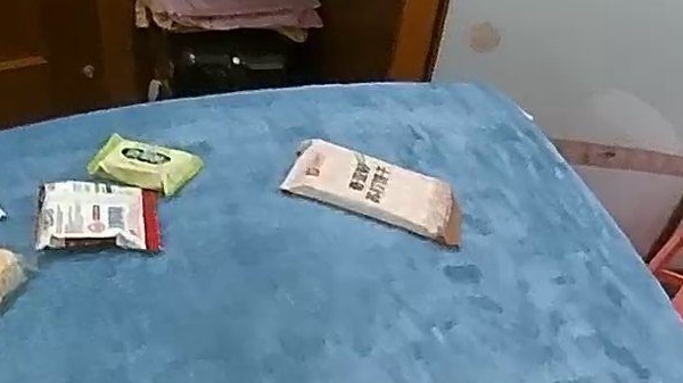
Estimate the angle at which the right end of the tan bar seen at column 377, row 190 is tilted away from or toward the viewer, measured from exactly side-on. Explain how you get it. Ends: right column 465, row 225; left column 287, row 159
Axis, left to right (right, down, forward): [0.94, 0.32, -0.12]
Result: Toward by 4°.
